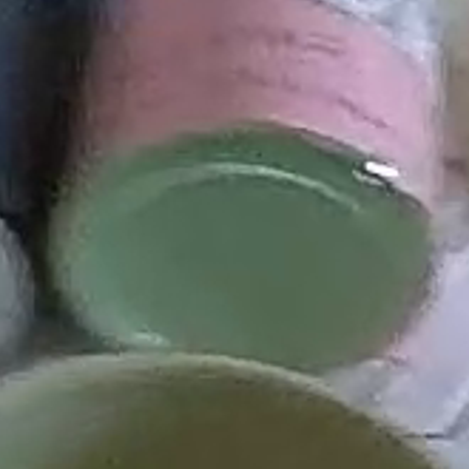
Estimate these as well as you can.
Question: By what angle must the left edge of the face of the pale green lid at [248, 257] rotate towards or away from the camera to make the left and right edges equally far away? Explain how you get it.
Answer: Normal (right, down, forward): [-0.03, 0.68, -0.73]
Result: turn it towards the camera by 2°

